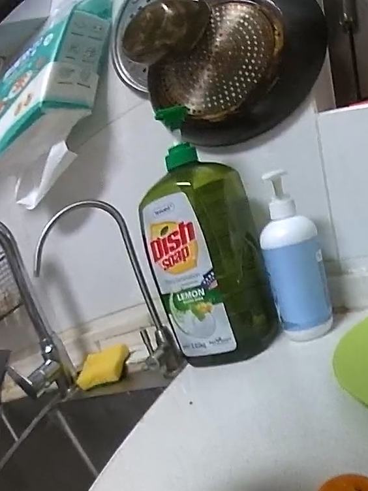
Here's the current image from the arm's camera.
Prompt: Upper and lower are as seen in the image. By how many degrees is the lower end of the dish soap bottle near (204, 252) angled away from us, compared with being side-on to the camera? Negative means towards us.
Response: 5

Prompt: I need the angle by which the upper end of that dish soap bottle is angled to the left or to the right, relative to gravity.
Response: 0°

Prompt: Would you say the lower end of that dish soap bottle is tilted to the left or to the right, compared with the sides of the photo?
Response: to the right

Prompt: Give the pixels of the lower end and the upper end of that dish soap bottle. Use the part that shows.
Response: (238, 361) and (179, 143)

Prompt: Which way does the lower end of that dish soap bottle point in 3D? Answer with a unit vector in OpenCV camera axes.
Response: x=0.32, y=0.95, z=0.05

